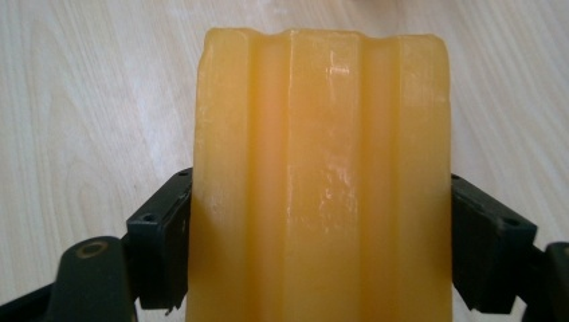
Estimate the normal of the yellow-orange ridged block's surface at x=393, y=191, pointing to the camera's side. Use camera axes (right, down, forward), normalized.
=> (-0.01, -0.07, -1.00)
